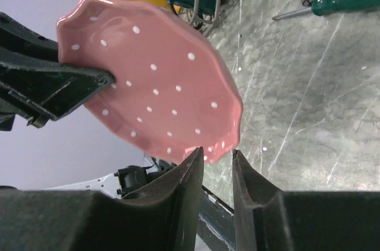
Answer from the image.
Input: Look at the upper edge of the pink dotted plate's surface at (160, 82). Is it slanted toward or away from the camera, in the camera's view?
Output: Toward.
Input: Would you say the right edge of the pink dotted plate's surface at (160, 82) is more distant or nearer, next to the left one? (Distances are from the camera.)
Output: Nearer.
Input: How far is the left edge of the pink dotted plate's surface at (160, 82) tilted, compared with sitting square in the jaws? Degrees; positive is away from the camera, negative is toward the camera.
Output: 16
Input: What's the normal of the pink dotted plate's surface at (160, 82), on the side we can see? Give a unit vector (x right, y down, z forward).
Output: [-0.39, 0.67, -0.63]
